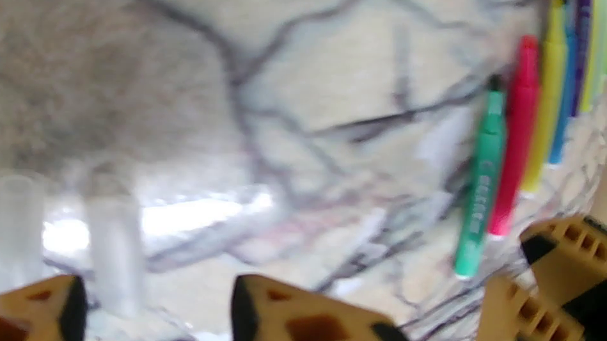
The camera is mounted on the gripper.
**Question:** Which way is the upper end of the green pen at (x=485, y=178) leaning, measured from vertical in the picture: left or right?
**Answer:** right

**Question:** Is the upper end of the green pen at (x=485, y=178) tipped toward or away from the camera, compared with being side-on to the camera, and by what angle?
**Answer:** toward by 34 degrees

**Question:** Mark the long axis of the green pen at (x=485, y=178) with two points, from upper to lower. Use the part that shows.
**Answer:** (x=497, y=75) and (x=460, y=278)

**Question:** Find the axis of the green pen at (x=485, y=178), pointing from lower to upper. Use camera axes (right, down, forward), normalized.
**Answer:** [-0.07, -0.85, -0.52]

